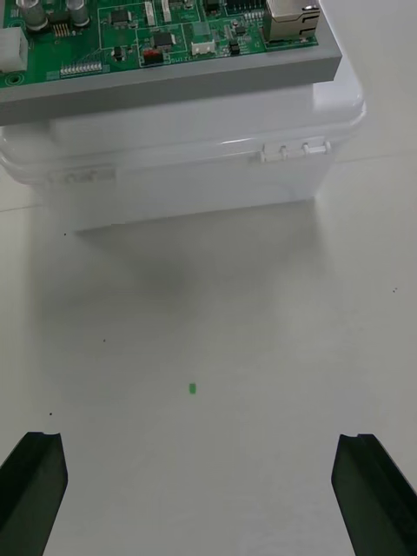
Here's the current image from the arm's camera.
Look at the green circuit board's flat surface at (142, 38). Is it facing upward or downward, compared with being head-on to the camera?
upward

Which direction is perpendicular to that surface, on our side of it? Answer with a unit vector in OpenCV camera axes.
x=-0.01, y=-0.33, z=-0.94

